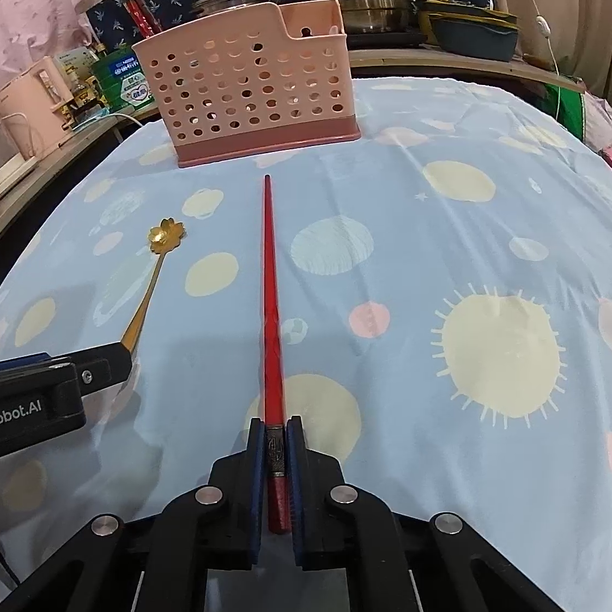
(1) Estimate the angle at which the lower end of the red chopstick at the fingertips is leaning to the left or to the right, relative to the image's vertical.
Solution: right by 2°
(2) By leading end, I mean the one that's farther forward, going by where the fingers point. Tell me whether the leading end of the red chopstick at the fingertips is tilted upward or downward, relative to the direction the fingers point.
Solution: up
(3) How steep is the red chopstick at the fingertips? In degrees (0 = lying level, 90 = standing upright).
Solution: 3°
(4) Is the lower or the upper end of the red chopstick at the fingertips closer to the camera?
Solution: lower
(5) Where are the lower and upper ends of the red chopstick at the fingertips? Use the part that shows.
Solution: column 279, row 533 and column 266, row 175
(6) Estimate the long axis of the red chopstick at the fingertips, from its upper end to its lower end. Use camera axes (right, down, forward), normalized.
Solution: (0.09, 0.72, -0.69)
